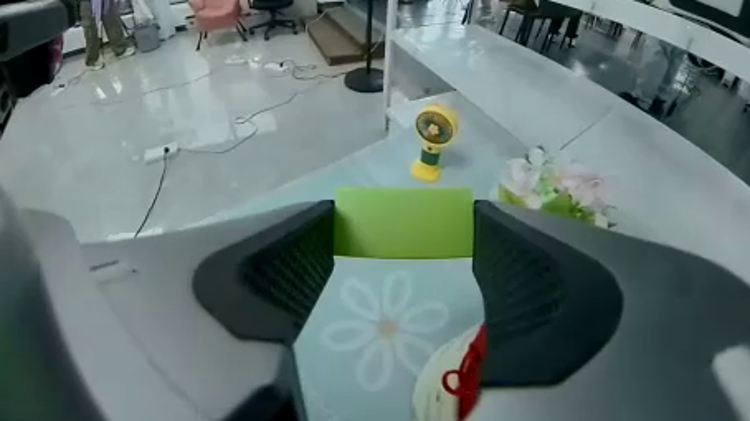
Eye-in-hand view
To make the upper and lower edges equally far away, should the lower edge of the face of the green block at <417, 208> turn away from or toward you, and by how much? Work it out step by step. Normal (right, down, forward): (-0.07, 0.09, -0.99)
Result: turn it toward me by 5°
